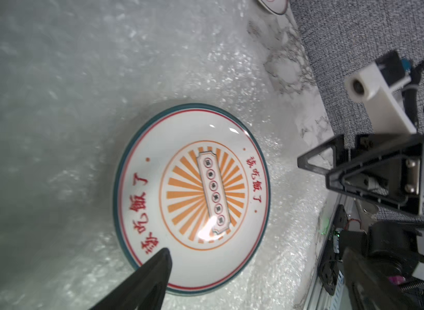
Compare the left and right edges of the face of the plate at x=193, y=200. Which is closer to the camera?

Left

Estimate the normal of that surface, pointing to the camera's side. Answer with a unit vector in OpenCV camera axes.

[0.54, -0.15, -0.83]

